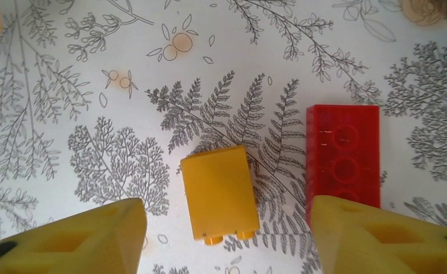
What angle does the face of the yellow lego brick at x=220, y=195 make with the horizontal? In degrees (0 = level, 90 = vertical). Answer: 0 deg
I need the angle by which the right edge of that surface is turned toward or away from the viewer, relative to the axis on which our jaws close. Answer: 5 deg toward
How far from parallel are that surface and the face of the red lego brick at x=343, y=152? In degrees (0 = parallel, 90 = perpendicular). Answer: 1 deg
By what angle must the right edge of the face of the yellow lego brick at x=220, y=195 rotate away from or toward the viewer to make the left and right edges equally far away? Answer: turn it 6 deg away from the viewer
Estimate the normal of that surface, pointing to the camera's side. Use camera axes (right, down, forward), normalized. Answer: [-0.09, 0.03, -1.00]
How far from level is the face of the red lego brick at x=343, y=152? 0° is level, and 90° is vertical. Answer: 1 deg
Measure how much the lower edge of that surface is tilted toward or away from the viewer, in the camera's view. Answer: 4 deg away
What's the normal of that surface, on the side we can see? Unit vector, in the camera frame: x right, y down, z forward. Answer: [-0.10, 0.02, -0.99]
